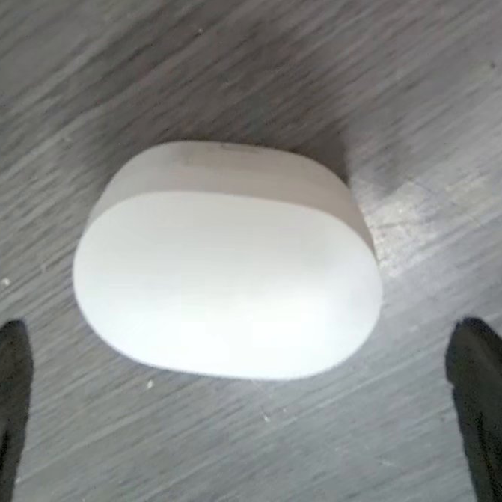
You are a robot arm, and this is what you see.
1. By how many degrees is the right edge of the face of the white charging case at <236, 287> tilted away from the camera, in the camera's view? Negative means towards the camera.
-3
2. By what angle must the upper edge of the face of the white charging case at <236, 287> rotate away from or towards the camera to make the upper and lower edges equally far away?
turn it away from the camera by 40 degrees
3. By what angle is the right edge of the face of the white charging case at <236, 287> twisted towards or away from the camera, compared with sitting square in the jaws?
towards the camera by 2 degrees
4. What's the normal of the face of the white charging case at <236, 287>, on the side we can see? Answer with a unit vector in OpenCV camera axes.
(-0.01, 0.60, -0.80)
